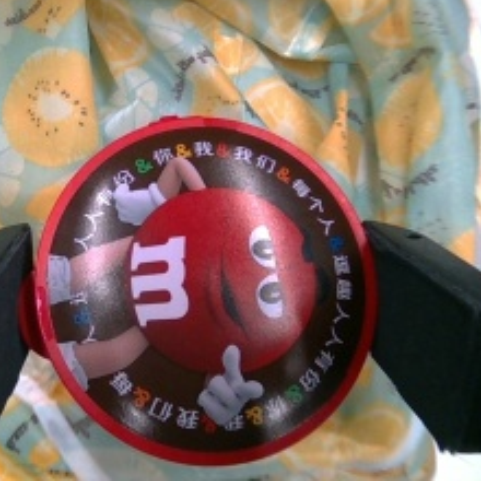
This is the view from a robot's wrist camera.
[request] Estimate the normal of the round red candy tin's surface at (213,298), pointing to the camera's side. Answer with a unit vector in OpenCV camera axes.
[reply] [0.20, -0.07, -0.98]
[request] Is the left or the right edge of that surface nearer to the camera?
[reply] Left.
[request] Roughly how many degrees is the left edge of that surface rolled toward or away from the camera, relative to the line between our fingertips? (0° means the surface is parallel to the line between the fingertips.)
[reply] 1° toward.
